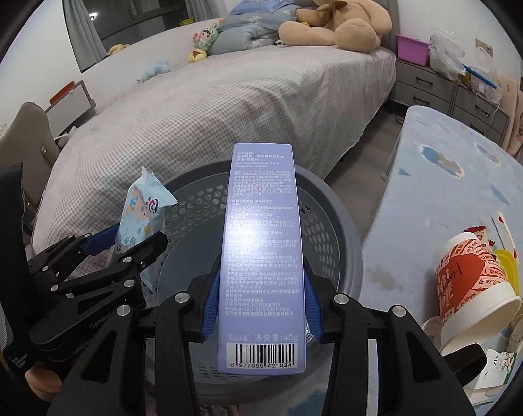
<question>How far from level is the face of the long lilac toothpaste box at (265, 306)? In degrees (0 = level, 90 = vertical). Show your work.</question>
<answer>Normal (right, down, forward): (0.01, -0.55, -0.84)
Up: (-0.15, -0.63, -0.76)
Result: 11 deg.</answer>
